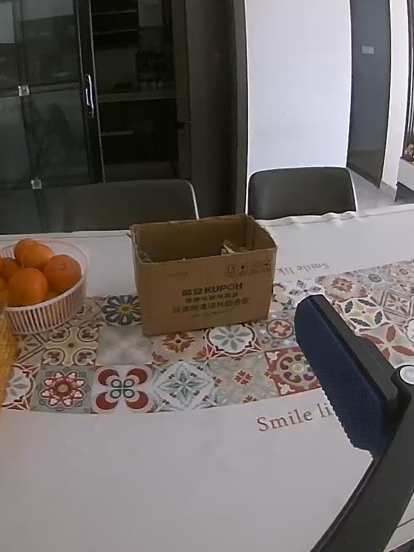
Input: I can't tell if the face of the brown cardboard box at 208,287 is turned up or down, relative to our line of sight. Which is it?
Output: Down
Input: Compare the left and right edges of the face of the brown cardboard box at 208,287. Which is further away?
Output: The right edge
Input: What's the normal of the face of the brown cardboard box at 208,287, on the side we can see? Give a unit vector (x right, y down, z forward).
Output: [0.24, 0.55, -0.80]
